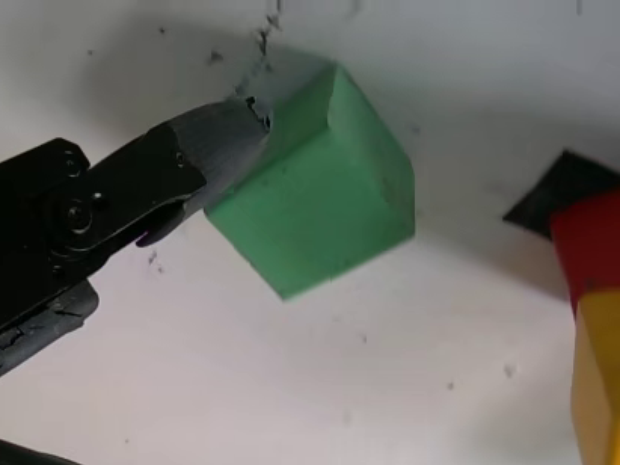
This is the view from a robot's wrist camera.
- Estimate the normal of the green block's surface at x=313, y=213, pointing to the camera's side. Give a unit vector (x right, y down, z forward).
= [-0.03, 0.55, -0.84]
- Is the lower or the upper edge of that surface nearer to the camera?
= Upper
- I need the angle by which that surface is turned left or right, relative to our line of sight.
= 2° left
